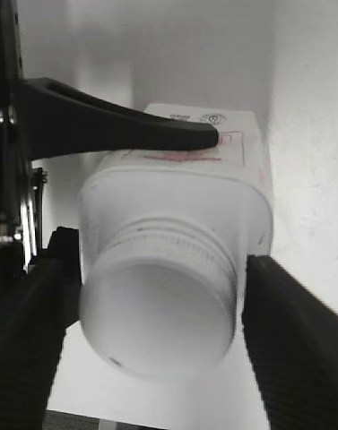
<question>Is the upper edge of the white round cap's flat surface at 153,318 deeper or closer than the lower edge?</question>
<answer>Closer.</answer>
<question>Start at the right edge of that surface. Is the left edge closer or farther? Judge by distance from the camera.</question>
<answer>Farther.</answer>
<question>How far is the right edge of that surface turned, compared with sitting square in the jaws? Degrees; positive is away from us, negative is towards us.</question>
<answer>-11</answer>
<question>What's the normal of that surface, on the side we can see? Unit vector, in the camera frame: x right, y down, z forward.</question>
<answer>[-0.14, 0.39, -0.91]</answer>
